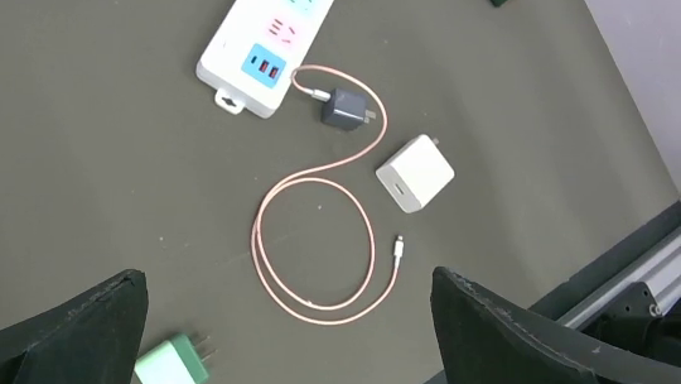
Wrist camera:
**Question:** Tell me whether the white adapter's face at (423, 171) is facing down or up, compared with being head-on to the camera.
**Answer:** up

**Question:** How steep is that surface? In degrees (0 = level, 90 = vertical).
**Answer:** 2°

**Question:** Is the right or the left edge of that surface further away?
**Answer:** the right edge

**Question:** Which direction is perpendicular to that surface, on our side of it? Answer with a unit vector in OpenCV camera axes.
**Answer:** (0.43, -0.23, -0.87)

